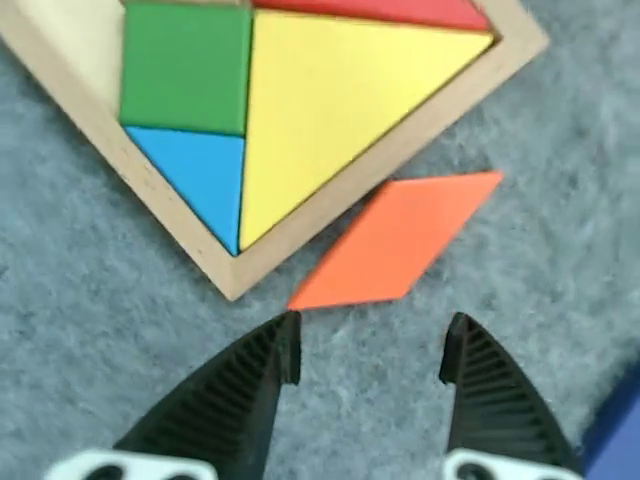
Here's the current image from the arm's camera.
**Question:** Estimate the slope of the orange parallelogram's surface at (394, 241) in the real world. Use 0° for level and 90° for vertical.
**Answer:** 5 degrees

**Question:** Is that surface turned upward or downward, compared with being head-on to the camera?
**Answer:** Downward

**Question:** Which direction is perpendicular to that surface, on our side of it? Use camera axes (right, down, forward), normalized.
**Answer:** (0.03, 0.17, -0.99)

